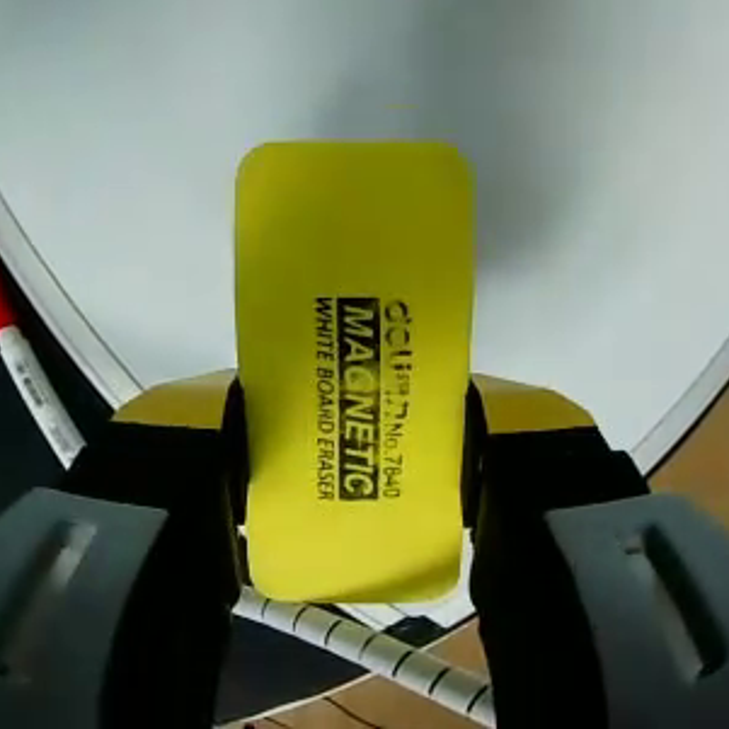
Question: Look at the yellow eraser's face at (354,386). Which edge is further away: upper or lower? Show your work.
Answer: Normal (right, down, forward): (0.03, 0.19, -0.98)
Result: lower

